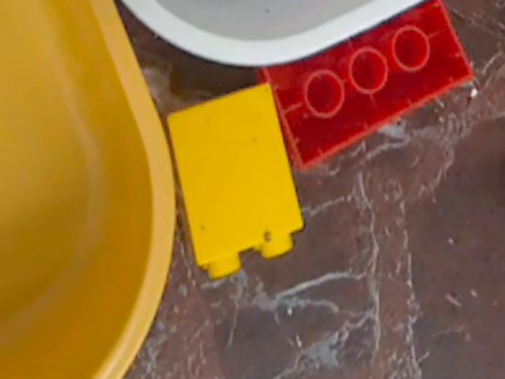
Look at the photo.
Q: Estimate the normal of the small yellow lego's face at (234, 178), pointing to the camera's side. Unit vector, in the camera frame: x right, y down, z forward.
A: x=0.17, y=0.06, z=-0.98
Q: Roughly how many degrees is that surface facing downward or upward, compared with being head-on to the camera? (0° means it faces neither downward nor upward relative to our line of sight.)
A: 3 degrees downward
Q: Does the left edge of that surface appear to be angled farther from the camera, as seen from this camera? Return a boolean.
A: False
